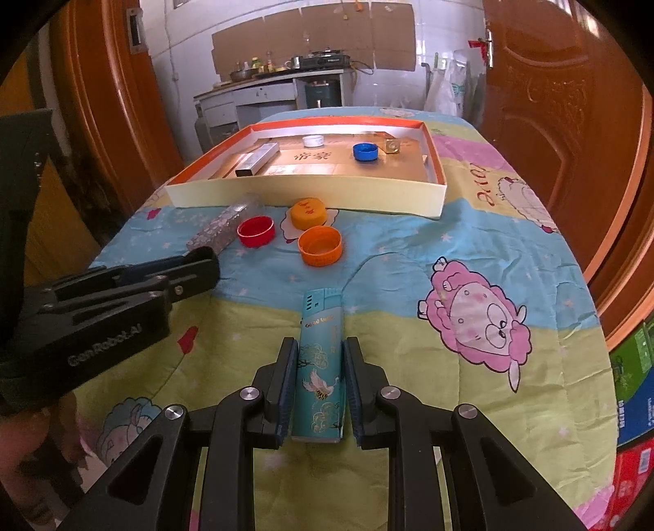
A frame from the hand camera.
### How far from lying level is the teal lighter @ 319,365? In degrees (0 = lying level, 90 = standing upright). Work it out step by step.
Ends: upper 321,287; lower 317,442
Axis, lower to upper (right, down, forward): [0.00, -0.69, 0.73]
Up: [-0.09, -0.69, -0.71]
Result: 2 degrees.

